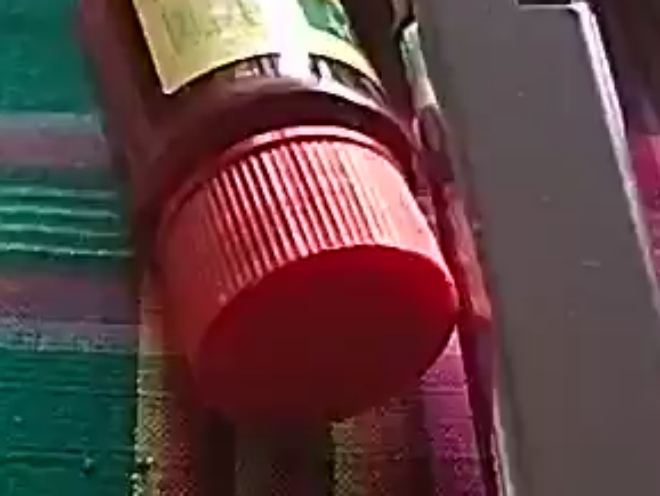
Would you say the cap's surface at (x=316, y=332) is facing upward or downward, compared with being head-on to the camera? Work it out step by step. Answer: Normal (right, down, forward): (0.27, 0.66, -0.70)
Result: Down
